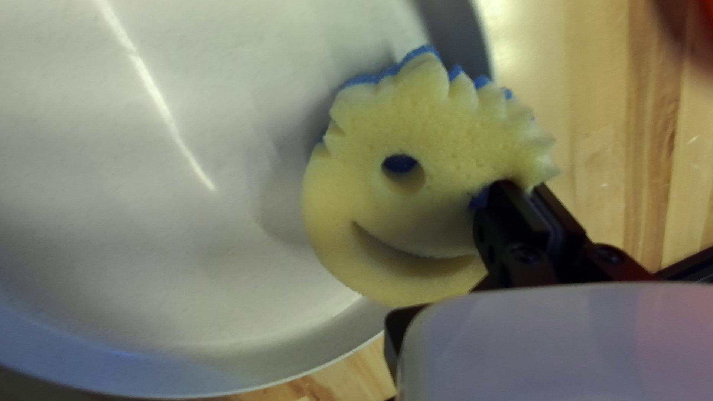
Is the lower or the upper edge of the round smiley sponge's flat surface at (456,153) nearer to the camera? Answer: Upper.
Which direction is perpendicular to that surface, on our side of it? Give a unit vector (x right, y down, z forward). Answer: (-0.18, 0.49, -0.85)
